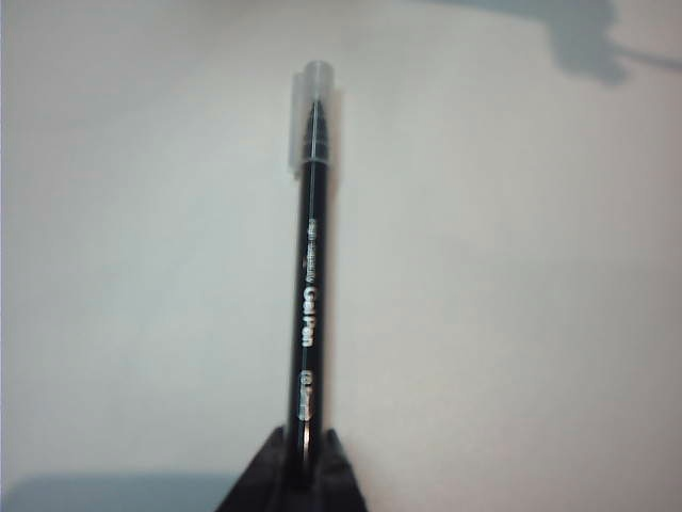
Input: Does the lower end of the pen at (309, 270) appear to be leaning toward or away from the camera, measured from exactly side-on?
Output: Toward
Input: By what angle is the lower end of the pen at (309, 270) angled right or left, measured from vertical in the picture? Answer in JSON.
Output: {"direction": "left", "degrees": 1}
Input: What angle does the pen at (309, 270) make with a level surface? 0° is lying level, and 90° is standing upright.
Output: 0 deg
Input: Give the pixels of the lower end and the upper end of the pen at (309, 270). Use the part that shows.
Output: (304, 486) and (314, 60)
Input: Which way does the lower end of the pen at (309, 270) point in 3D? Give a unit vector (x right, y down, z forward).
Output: (0.01, 0.91, -0.42)
